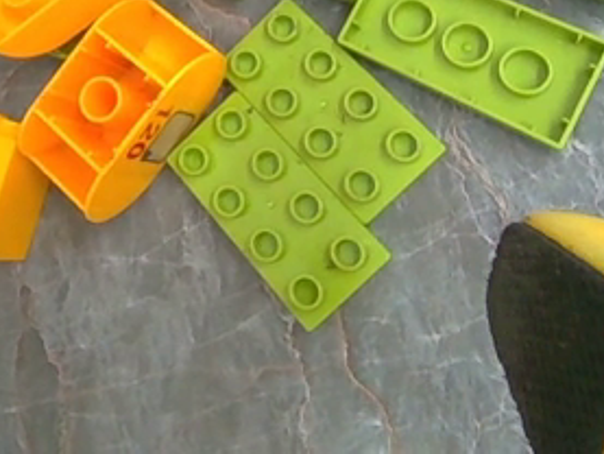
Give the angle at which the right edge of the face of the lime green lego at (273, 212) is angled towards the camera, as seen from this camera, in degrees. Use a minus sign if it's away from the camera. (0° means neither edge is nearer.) 11
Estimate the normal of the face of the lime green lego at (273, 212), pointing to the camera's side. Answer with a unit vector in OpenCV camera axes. (-0.16, -0.01, -0.99)
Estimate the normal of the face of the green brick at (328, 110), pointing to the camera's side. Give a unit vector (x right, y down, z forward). (-0.18, 0.02, -0.98)
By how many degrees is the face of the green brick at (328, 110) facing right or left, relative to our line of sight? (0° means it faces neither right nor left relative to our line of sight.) 9 deg left
